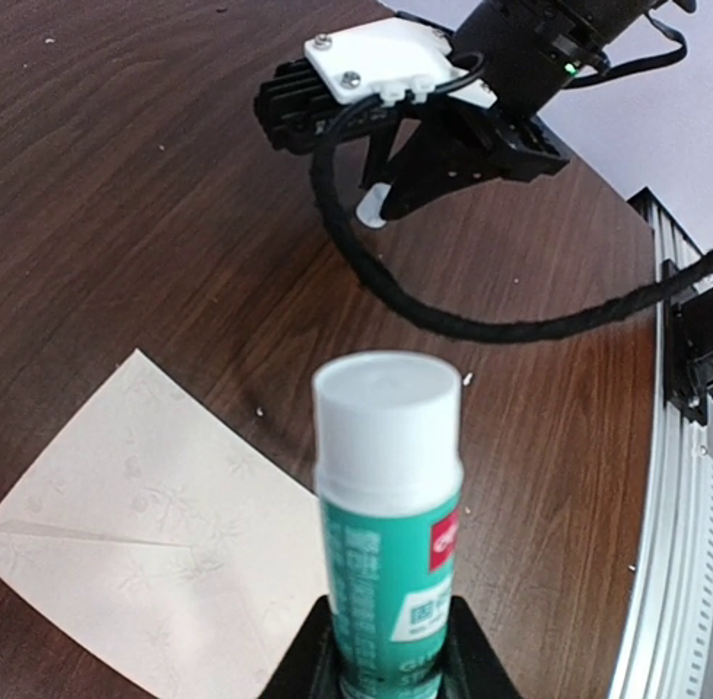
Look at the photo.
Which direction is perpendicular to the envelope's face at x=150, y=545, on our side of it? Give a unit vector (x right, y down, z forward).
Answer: [0.42, -0.40, -0.82]
